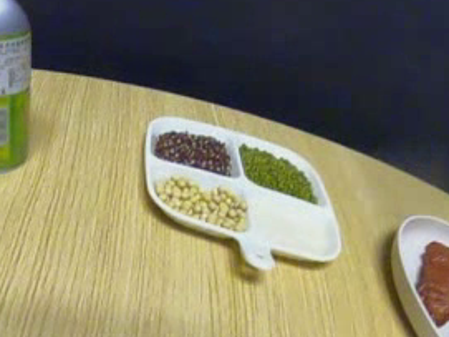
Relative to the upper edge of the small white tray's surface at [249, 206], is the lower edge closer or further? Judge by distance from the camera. Closer.
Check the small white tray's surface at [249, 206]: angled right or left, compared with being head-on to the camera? Right.
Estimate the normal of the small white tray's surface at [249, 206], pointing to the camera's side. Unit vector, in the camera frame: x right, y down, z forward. x=0.28, y=-0.81, z=-0.52
